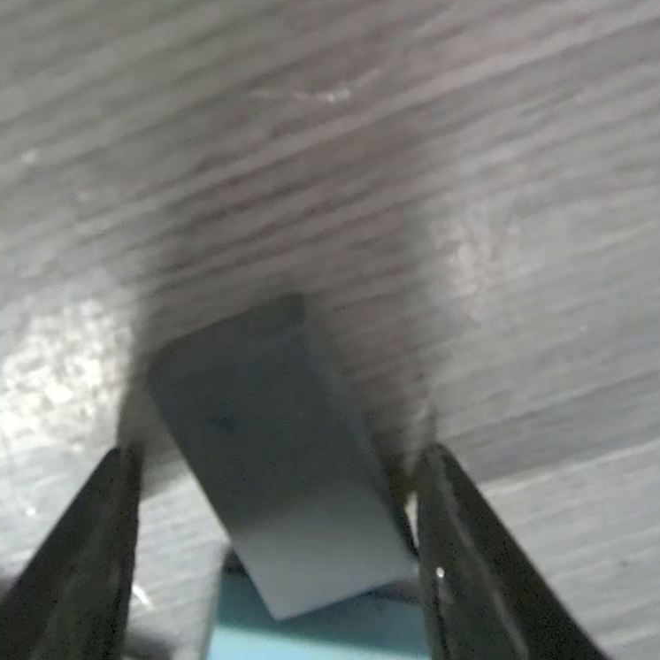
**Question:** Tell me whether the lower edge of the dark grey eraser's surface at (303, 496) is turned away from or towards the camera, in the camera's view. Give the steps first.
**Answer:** Normal (right, down, forward): [0.04, 0.54, -0.84]
Result: away

